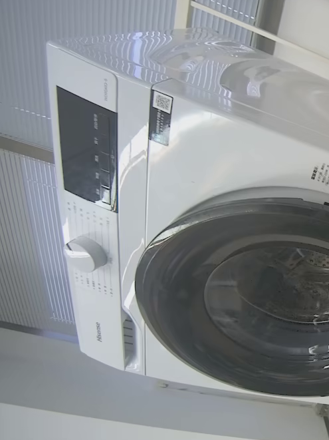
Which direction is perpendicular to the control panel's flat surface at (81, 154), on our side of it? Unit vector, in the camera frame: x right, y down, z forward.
x=-0.54, y=0.52, z=-0.66

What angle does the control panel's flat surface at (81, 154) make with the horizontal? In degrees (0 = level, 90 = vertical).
84°

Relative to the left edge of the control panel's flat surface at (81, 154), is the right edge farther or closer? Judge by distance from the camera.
closer

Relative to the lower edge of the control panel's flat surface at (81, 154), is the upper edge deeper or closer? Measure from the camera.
closer

